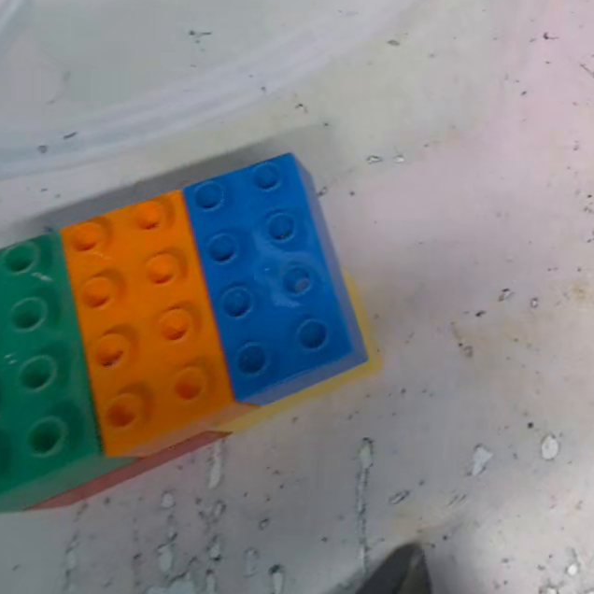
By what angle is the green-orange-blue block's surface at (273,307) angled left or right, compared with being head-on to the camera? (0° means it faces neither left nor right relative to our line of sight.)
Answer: 20 degrees left.
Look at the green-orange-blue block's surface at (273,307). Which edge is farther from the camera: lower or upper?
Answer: The upper edge.
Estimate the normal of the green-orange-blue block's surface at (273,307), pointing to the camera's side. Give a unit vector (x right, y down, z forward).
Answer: [-0.31, -0.21, -0.93]
